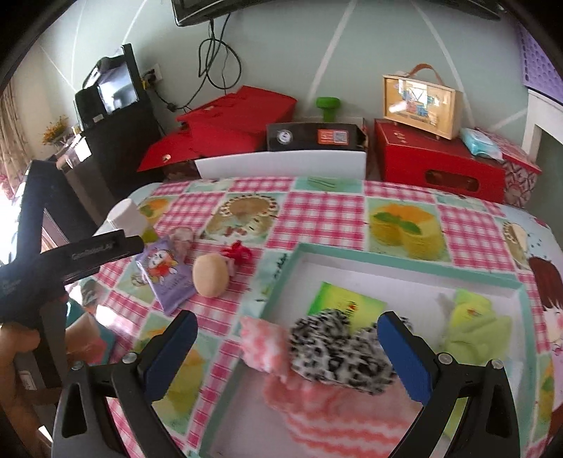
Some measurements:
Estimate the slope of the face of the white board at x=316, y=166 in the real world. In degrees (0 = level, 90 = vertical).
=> 78 degrees
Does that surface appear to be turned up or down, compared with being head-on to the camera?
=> down
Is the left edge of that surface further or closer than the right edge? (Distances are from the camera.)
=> further
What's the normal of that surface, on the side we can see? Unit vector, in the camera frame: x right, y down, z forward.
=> [-0.31, 0.52, -0.80]
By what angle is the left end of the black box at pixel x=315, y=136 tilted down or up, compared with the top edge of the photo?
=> up by 1 degree
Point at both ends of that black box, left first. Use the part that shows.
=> x=265, y=137 and x=365, y=139
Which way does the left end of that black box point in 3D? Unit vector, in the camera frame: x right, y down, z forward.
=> [-0.98, -0.04, 0.20]
